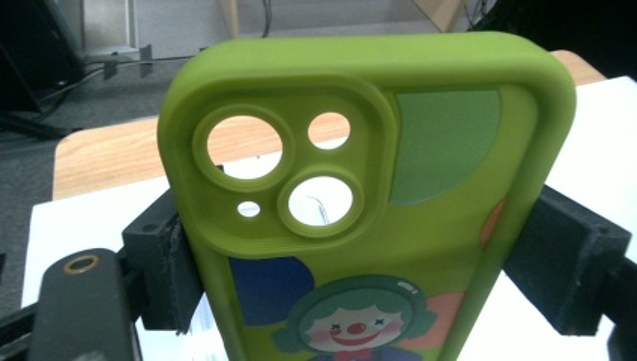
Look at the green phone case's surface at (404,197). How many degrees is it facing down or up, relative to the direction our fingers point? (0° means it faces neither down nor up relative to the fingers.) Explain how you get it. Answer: Normal (right, down, forward): (0.08, 0.52, -0.85)
Fingers: (0.00, -0.30, 0.95)
Result: down by 14 degrees
